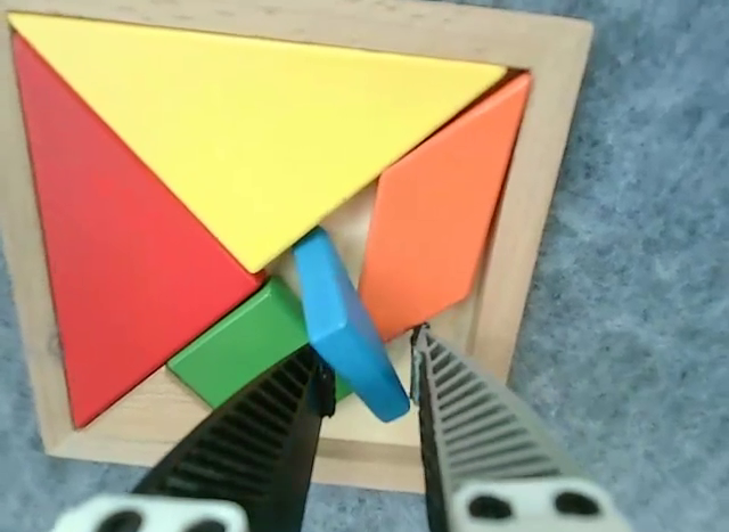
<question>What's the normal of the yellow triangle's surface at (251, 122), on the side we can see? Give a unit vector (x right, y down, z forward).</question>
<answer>x=-0.04, y=0.37, z=-0.93</answer>
